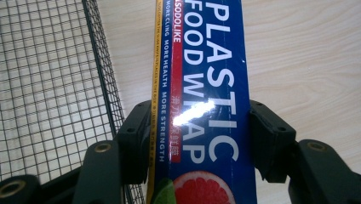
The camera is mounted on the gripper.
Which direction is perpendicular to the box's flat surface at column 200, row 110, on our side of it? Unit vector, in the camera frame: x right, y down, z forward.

[0.16, -0.28, -0.95]

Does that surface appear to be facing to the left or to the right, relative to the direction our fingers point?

To the right

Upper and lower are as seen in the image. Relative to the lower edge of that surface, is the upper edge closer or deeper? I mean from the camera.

Deeper

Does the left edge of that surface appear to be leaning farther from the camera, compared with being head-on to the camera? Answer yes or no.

No

